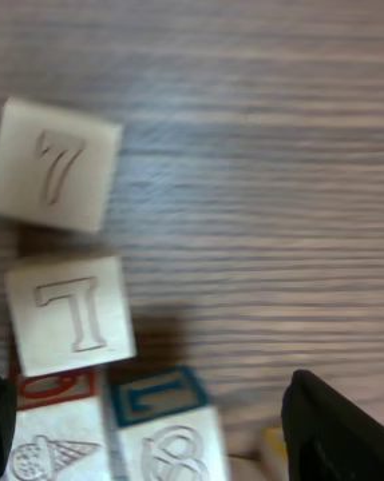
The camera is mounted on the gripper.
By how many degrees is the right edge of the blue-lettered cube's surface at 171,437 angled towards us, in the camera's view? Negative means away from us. -14
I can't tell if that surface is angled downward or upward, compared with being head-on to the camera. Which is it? Down.
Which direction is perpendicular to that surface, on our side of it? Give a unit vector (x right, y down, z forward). (0.26, 0.17, -0.95)
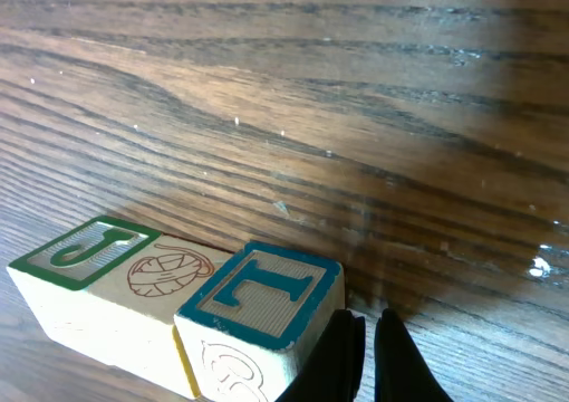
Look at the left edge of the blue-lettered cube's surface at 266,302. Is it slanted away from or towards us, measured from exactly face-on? Away.
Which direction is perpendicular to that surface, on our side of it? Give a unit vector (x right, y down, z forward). (-0.14, -0.81, -0.56)
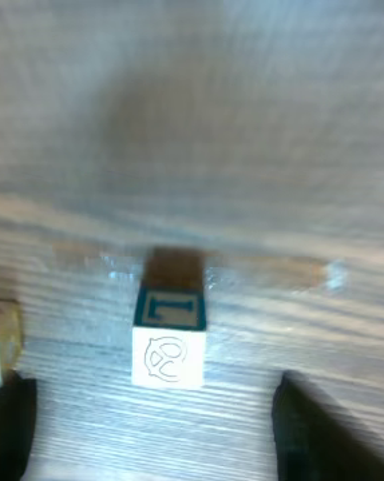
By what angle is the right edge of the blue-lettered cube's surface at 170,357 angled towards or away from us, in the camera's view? Away by 1°.
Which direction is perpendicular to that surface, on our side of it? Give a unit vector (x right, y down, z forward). (0.06, 0.38, -0.92)
